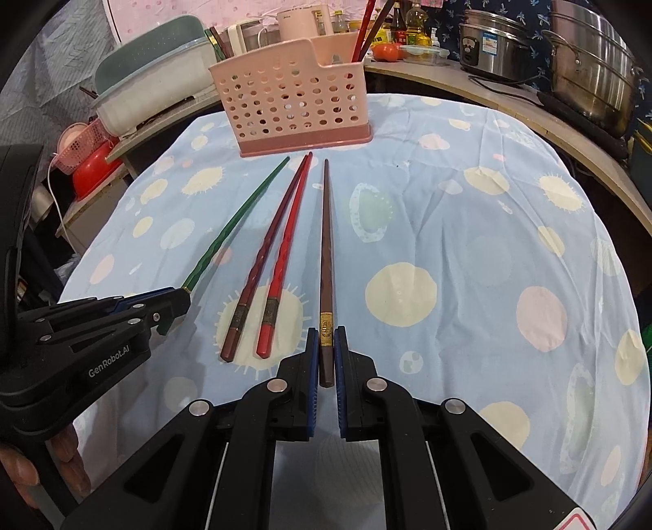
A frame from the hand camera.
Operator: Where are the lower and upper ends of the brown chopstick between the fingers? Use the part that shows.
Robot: (326, 388) and (327, 159)
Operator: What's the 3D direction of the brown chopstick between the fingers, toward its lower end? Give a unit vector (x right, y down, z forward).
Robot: [0.00, 0.68, -0.73]
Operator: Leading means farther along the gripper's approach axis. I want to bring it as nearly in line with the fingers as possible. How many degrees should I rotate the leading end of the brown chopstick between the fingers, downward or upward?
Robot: Turn it 30 degrees down
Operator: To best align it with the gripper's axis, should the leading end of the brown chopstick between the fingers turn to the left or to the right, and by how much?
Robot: 0 degrees
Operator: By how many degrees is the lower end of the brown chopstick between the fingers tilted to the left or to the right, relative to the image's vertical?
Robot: 0 degrees
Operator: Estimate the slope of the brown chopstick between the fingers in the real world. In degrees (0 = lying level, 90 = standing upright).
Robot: 10 degrees
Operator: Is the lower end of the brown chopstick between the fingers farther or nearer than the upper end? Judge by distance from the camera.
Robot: Nearer
